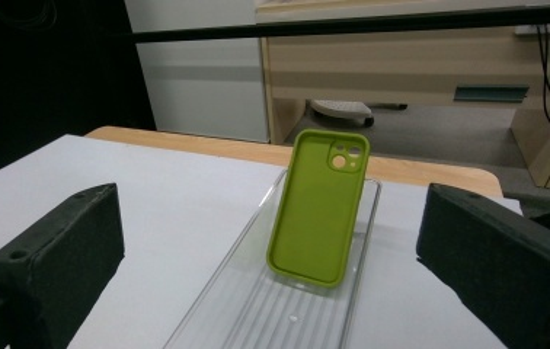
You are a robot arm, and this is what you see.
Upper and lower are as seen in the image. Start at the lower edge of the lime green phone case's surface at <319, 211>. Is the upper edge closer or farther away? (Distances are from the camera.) Farther away
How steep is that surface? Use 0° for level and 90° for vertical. 40 degrees
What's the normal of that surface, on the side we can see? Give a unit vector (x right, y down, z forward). x=-0.24, y=-0.30, z=-0.92
